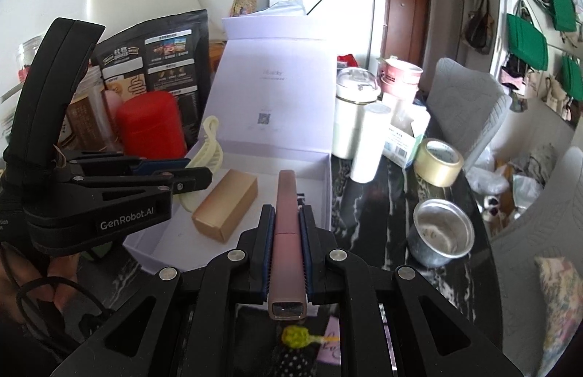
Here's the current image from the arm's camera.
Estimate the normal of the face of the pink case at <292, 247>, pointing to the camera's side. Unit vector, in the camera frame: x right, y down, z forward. [0.03, -0.84, -0.54]
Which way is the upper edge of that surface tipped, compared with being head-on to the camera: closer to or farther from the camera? Farther.
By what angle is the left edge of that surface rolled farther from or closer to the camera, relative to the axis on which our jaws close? Closer by 1°.
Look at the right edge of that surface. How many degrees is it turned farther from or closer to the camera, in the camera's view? Farther by 2°.
